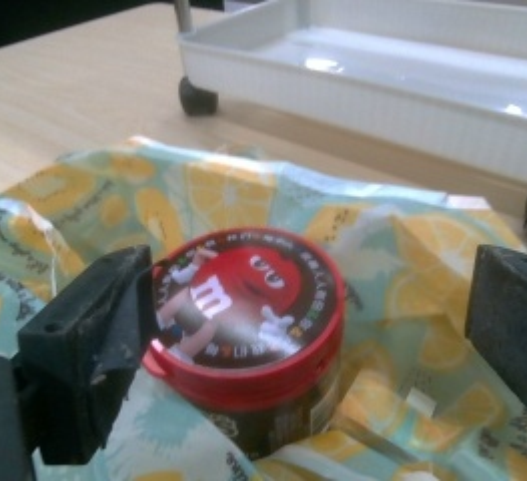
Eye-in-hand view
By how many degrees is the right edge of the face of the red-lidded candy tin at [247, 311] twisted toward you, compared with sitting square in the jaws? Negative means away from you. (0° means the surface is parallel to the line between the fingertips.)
4

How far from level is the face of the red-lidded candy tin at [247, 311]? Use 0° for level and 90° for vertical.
3°

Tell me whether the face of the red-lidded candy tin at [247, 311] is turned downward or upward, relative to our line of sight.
up

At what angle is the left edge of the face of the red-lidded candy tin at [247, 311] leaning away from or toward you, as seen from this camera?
8° away

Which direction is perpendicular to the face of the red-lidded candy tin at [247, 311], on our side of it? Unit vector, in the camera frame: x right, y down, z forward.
[-0.08, -0.70, -0.71]

